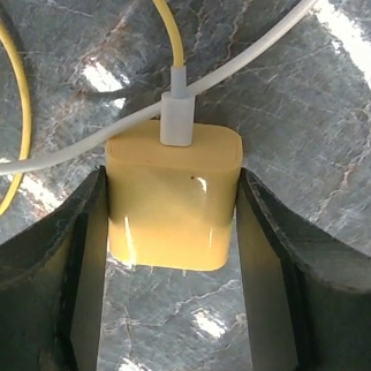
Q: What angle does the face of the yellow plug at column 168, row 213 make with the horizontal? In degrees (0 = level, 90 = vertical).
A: 3 degrees
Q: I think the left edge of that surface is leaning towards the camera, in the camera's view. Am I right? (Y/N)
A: N
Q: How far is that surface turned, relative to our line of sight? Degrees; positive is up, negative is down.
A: -36
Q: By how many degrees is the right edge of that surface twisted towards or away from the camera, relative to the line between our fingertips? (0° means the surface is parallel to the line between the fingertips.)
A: Towards by 6 degrees
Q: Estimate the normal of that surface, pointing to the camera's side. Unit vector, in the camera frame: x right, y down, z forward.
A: x=-0.09, y=0.54, z=-0.84
